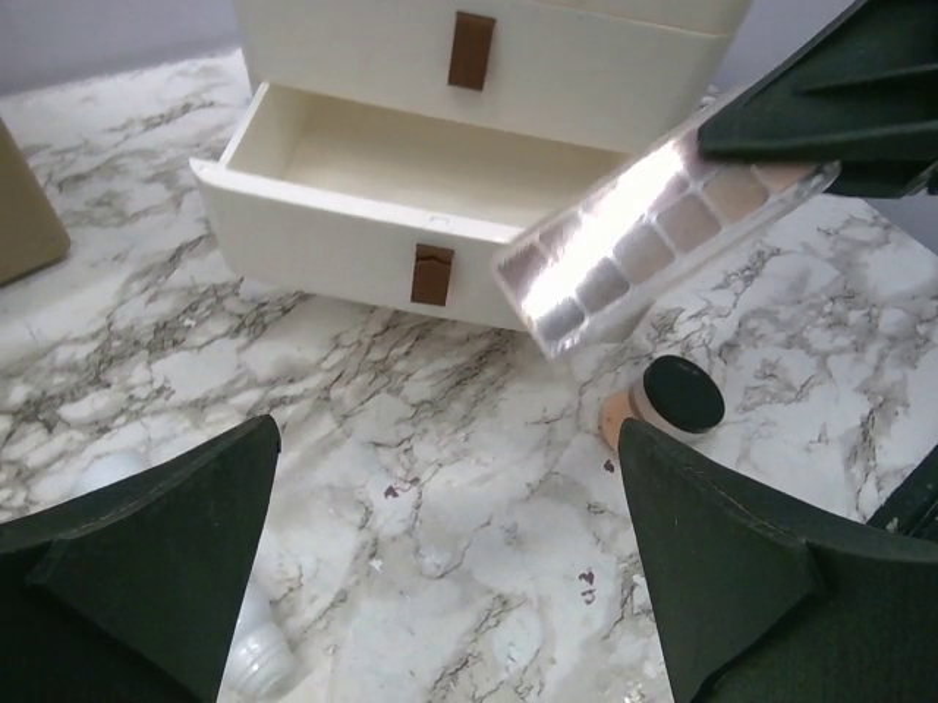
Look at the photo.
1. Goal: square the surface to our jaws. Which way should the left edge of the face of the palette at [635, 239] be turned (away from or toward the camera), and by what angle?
turn it 8 degrees toward the camera
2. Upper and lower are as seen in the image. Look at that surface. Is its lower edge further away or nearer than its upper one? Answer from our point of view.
nearer
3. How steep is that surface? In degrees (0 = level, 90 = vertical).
30 degrees
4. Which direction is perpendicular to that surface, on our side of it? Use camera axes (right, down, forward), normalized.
x=-0.14, y=-0.11, z=-0.98
